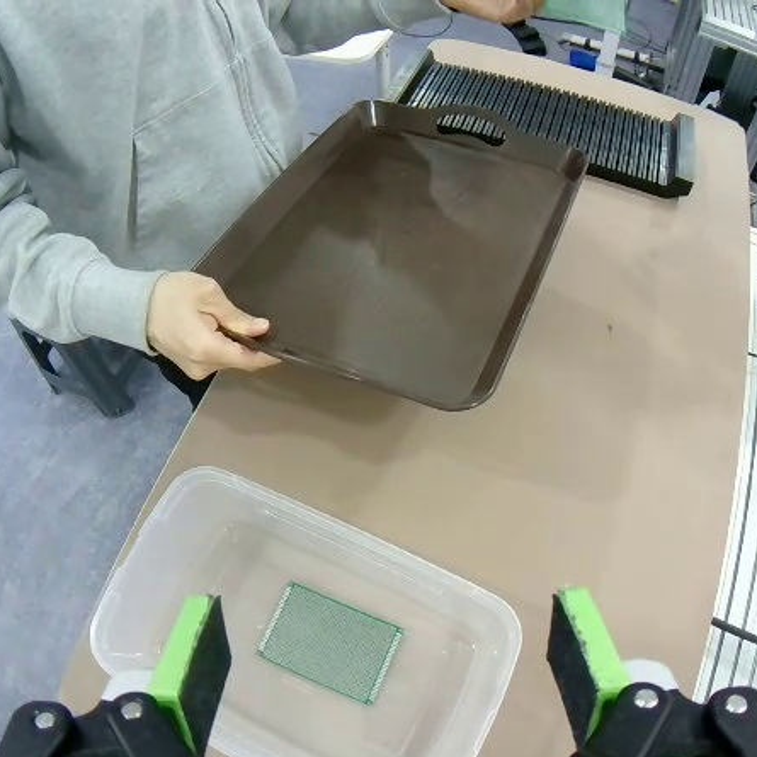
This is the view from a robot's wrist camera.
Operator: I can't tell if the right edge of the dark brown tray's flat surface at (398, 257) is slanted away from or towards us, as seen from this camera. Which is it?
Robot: Towards.
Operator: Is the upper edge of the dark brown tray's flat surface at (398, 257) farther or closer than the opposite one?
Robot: Farther.
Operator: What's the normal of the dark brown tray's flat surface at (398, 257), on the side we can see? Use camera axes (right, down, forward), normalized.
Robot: [-0.13, -0.57, -0.81]
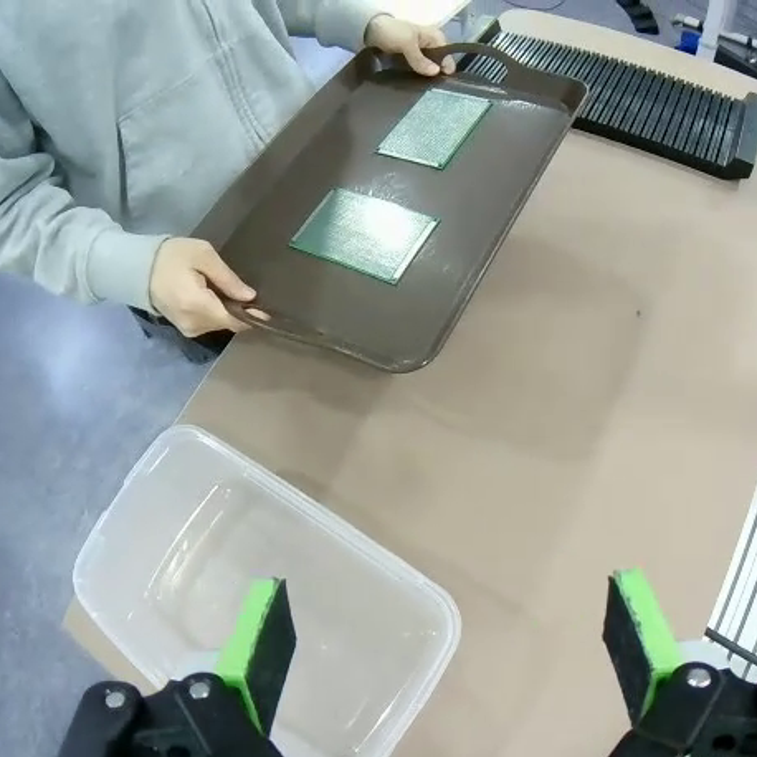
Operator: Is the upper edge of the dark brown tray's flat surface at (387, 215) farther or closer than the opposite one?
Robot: Farther.
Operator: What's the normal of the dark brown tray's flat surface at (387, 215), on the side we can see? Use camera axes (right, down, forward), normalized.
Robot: [-0.25, -0.46, -0.85]
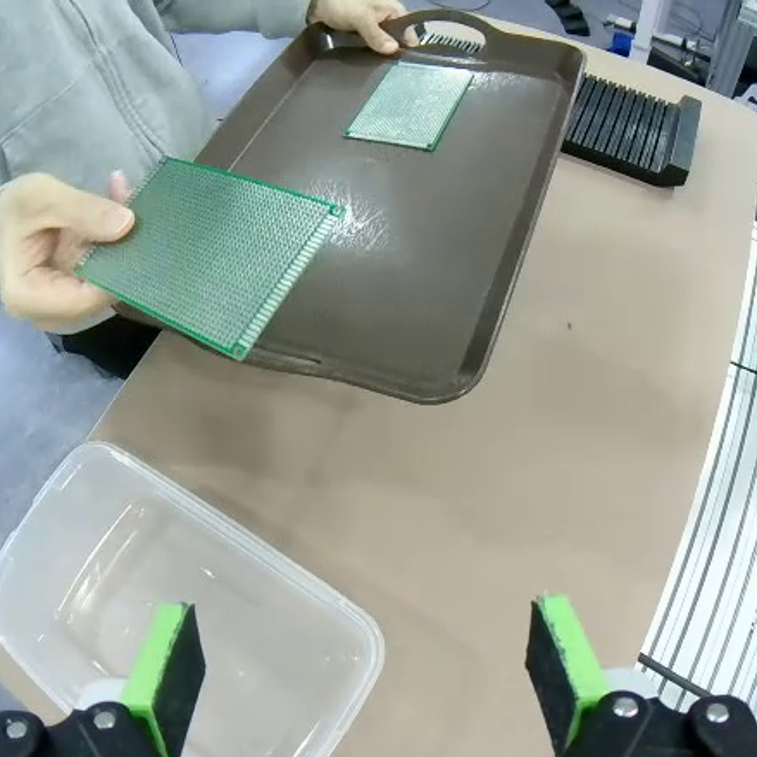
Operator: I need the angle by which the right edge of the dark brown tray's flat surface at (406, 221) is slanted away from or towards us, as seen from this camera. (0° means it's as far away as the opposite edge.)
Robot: 15 degrees towards.
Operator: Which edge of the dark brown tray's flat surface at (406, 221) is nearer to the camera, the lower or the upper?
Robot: Lower.
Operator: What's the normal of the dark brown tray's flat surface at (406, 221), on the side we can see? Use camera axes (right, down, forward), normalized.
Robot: [-0.23, -0.46, -0.86]
